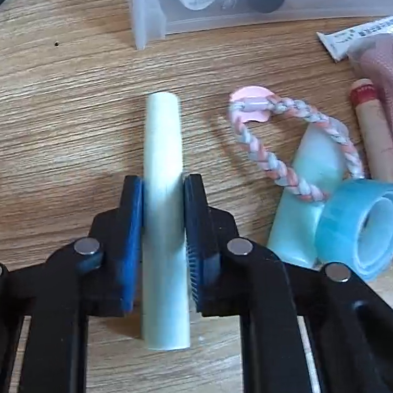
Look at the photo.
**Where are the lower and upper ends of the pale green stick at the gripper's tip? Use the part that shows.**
(166, 351) and (160, 91)

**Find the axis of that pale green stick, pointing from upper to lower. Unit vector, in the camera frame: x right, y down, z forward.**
[0.07, 0.95, -0.31]

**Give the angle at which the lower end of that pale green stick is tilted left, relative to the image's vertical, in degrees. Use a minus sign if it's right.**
-1

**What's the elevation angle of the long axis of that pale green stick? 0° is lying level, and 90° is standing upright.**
2 degrees

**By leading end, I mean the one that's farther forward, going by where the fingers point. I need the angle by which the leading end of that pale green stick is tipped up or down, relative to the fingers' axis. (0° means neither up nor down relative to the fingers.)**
40 degrees up

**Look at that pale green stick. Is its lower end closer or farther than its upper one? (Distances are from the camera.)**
Closer

